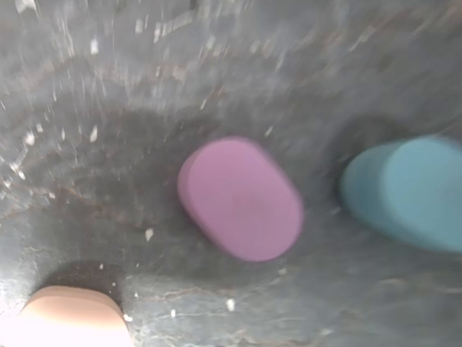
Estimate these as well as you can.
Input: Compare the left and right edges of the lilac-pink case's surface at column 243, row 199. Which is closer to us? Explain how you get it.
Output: Normal (right, down, forward): [0.41, -0.05, -0.91]
Result: the left edge
